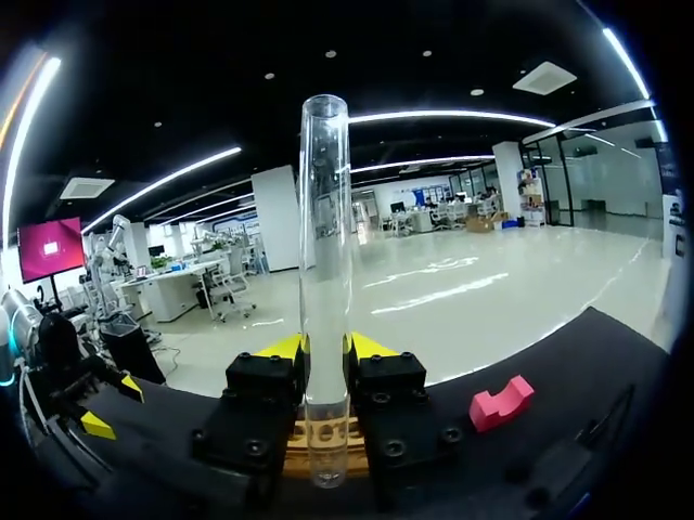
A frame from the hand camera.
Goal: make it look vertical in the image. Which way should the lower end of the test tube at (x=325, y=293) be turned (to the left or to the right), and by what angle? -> turn it to the left by 1°
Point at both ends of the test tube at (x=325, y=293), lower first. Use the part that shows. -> (x=329, y=488) and (x=325, y=94)
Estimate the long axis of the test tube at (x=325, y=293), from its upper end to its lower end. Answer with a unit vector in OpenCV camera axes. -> x=0.01, y=1.00, z=-0.02
